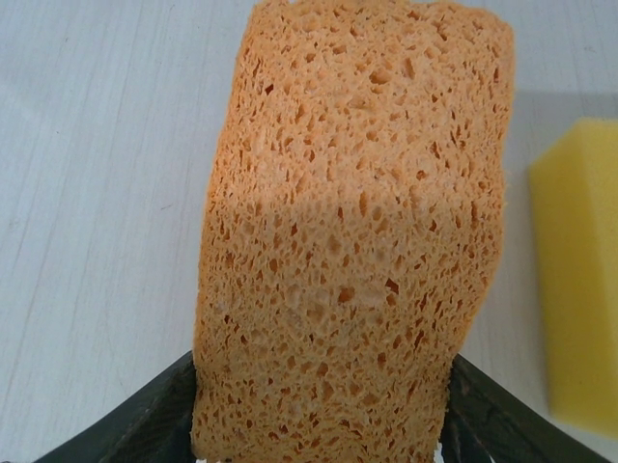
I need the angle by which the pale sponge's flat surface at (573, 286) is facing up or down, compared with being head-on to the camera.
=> 3 degrees up
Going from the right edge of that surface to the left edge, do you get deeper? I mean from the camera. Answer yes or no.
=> Yes
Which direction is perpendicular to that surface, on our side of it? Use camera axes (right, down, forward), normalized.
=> x=-1.00, y=-0.07, z=0.02
